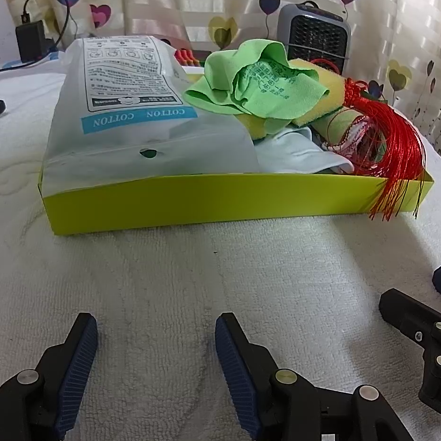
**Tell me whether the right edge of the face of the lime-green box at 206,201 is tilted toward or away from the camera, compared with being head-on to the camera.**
Away from the camera.

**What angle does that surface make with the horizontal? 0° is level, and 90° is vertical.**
88 deg.

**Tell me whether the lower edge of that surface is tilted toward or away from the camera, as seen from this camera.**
Away from the camera.

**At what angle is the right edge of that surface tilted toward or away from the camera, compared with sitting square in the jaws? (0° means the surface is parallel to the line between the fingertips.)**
6 deg away from the camera.

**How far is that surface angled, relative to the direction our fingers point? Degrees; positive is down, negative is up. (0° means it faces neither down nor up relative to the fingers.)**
39

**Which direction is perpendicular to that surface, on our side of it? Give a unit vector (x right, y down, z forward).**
(0.25, 0.75, -0.61)

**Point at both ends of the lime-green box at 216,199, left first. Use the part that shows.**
44,215 and 386,194

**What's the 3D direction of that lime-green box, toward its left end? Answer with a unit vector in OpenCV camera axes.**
(-0.95, 0.08, -0.29)

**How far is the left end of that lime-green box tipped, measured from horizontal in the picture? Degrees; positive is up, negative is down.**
-3

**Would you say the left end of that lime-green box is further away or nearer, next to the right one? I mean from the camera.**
Nearer.

